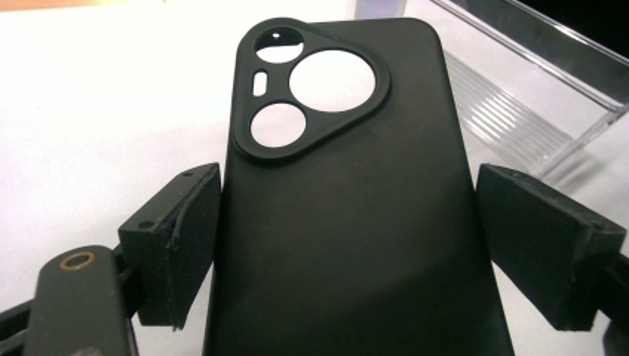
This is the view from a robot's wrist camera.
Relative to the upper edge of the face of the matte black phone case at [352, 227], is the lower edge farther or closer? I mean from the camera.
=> closer
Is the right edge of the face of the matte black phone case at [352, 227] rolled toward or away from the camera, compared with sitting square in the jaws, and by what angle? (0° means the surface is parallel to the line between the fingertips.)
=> toward the camera by 4 deg
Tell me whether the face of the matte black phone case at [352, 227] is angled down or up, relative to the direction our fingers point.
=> up
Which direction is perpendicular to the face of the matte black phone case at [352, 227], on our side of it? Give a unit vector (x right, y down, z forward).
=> (-0.07, -0.37, -0.93)
